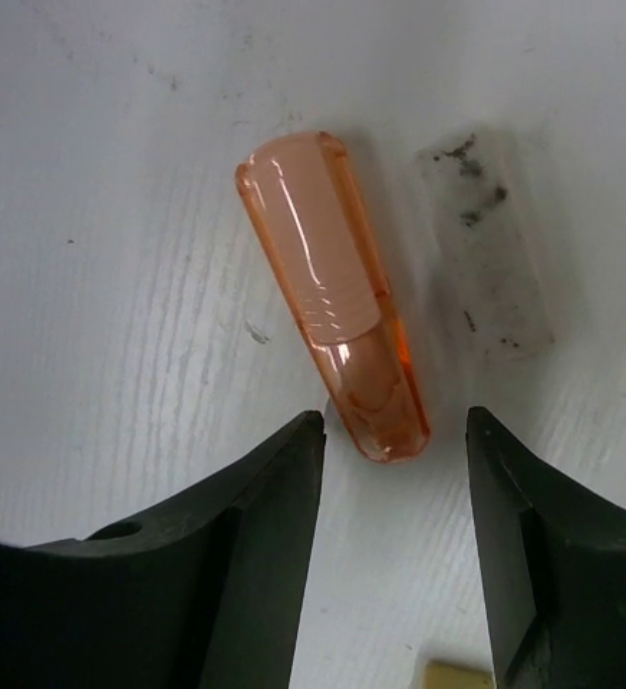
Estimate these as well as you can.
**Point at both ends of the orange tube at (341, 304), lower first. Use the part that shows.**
(398, 462) and (281, 137)

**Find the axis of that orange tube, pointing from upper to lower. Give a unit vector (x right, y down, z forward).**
[0.34, 0.92, 0.17]

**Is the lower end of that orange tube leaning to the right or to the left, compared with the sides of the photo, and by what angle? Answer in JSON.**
{"direction": "right", "degrees": 20}

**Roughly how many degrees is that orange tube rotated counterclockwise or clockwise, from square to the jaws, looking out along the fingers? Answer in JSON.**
{"direction": "CCW", "degrees": 21}

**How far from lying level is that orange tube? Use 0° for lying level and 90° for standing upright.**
1°

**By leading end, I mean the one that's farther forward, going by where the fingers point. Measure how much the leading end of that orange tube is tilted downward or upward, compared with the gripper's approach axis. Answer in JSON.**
{"direction": "up", "degrees": 54}

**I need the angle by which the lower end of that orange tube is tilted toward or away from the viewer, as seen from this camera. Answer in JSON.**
{"direction": "away", "degrees": 7}

